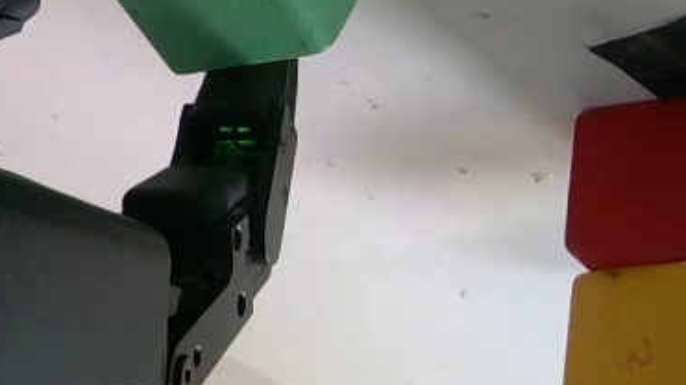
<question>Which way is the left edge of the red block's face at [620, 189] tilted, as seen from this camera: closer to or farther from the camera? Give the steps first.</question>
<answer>Normal (right, down, forward): (-0.59, -0.44, -0.68)
Result: Farther.</answer>
